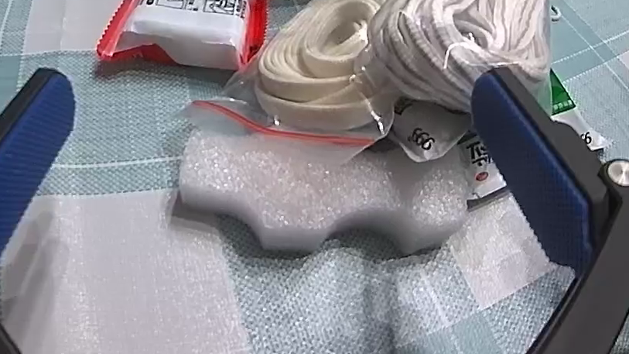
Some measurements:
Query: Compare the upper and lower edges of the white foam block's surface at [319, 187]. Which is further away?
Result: The upper edge.
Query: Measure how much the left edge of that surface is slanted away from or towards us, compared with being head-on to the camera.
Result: 7° towards us.
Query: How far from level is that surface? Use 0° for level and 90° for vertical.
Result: 7°.
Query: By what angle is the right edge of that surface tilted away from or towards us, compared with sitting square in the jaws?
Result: 2° away from us.
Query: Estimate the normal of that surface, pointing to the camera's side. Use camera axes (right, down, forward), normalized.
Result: x=0.11, y=-0.39, z=-0.92
